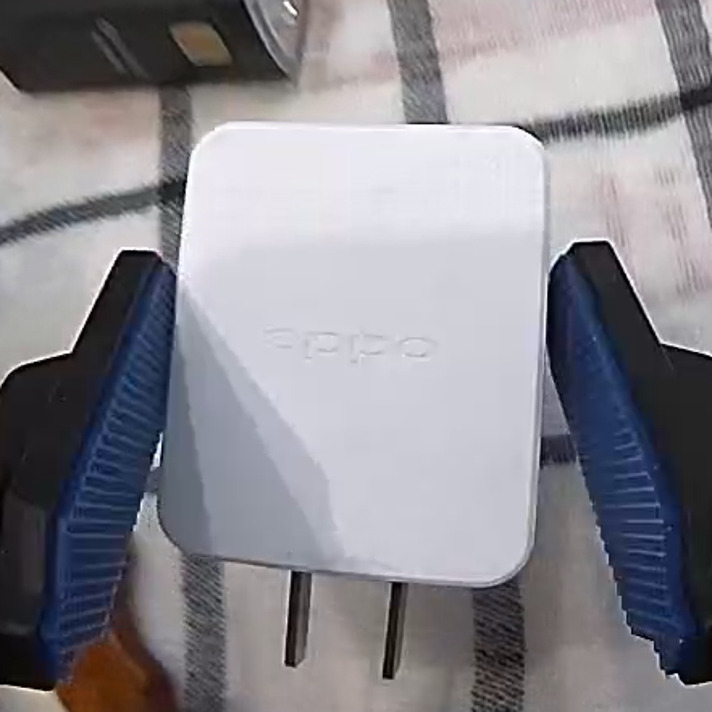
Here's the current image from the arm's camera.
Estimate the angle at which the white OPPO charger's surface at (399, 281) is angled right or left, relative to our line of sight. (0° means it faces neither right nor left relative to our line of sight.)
left by 4 degrees

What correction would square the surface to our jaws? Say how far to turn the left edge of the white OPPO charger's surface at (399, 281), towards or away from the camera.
turn it towards the camera by 6 degrees

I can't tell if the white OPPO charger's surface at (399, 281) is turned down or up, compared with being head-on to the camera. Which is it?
up

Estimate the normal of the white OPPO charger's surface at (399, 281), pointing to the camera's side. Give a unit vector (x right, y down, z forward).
[-0.11, -0.24, -0.97]

